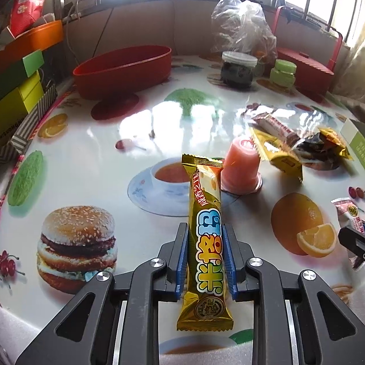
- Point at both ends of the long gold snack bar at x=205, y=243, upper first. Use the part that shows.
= x=205, y=154 and x=204, y=331
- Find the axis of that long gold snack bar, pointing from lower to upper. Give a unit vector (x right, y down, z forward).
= (0.07, -0.83, 0.55)
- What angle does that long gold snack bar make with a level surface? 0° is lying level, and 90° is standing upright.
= 1°
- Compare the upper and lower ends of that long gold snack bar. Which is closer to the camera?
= Lower
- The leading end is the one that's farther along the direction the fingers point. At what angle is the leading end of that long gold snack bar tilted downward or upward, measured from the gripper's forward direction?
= 41° up
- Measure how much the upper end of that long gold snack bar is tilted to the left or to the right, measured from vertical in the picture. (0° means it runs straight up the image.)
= 0°
